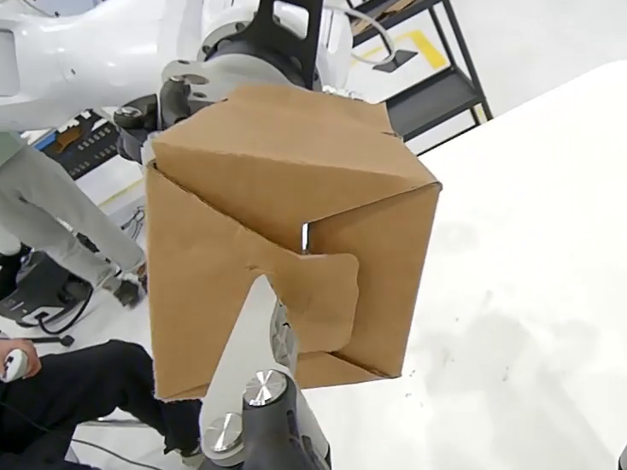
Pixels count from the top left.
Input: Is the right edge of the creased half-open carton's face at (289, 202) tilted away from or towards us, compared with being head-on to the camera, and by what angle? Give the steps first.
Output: Normal (right, down, forward): [-0.01, 0.35, -0.94]
Result: 3 degrees towards.
